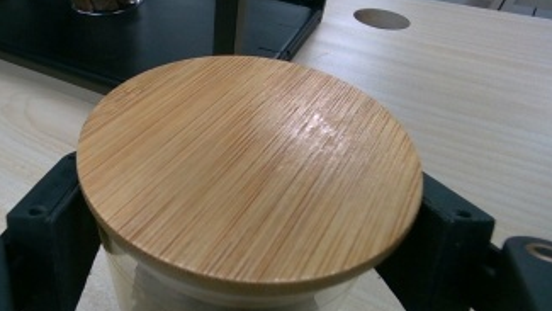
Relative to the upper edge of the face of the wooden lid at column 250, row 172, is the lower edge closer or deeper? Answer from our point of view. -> Closer.
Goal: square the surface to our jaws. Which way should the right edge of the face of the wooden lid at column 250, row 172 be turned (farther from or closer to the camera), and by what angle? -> 0°.
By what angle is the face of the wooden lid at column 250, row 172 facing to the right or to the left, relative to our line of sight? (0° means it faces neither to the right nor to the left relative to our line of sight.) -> 9° right.
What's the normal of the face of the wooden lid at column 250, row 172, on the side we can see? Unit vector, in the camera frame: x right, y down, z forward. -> (0.16, -0.72, -0.68)
